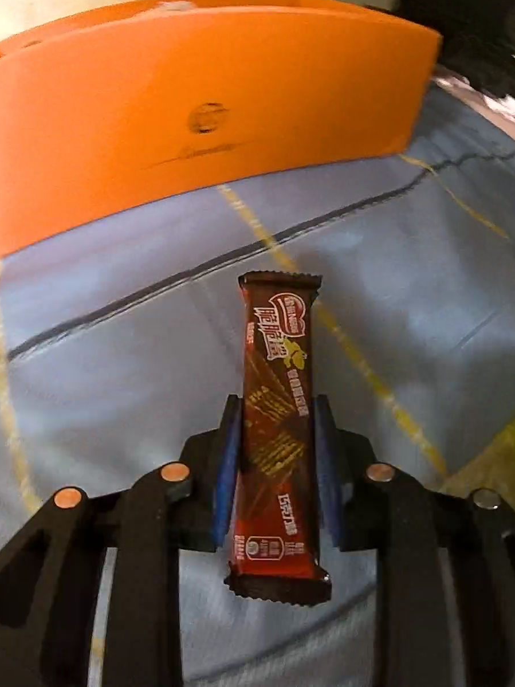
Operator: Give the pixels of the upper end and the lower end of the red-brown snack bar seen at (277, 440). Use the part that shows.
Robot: (279, 271) and (274, 604)
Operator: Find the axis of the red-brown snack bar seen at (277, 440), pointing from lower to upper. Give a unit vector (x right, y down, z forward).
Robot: [0.05, -0.85, 0.52]
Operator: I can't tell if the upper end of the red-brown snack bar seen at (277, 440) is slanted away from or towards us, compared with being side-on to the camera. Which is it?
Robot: Away from us
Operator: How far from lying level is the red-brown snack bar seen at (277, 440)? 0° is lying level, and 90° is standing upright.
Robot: 2 deg
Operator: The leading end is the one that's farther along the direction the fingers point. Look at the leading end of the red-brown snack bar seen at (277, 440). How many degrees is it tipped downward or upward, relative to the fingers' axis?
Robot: 39 deg upward
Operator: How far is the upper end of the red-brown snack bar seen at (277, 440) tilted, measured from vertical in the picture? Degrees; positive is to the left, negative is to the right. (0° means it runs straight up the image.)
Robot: -1
